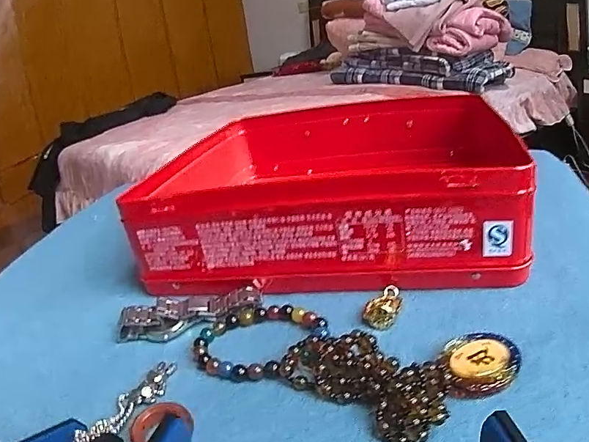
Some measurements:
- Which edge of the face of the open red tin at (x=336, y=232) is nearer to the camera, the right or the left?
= the right edge
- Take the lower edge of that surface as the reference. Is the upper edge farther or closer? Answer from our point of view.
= closer
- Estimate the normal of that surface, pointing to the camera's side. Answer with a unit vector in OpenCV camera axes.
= (-0.24, 0.40, -0.88)
